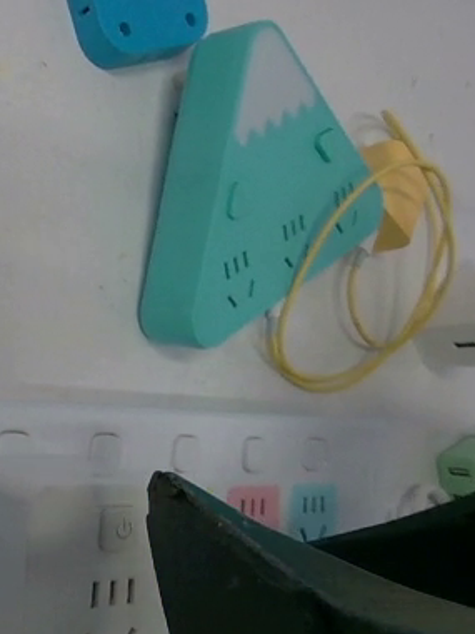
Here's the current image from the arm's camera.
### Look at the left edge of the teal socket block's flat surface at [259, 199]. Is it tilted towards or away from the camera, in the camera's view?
Towards the camera.

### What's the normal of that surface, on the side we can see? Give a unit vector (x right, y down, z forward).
x=0.78, y=0.09, z=-0.62

